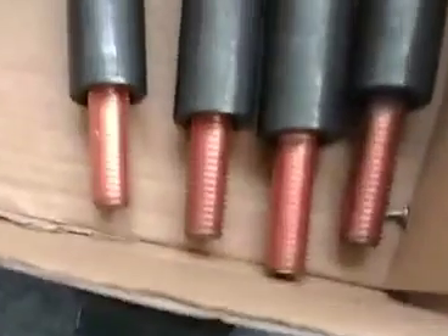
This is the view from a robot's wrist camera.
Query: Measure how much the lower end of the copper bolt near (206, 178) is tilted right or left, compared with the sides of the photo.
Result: Left by 3 degrees.
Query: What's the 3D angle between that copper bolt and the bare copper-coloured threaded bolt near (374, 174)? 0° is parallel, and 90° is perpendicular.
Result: 8 degrees.
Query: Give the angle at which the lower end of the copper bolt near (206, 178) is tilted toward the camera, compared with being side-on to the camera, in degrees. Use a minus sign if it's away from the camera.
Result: 5
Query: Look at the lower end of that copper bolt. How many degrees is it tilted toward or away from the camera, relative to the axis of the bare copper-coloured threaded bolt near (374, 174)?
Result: Toward by 3 degrees.
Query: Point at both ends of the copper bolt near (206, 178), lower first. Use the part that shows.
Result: (203, 240) and (209, 113)
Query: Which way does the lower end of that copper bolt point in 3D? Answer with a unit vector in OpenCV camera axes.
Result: (-0.03, 0.99, -0.11)
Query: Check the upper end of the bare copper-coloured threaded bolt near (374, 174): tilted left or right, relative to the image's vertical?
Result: Right.
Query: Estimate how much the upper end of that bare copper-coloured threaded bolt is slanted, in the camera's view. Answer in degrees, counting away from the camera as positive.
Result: 5
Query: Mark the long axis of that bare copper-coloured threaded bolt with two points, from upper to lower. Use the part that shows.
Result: (392, 99) and (358, 244)
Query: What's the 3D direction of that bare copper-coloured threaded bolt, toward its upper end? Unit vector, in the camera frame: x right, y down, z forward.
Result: (0.16, -0.98, 0.06)
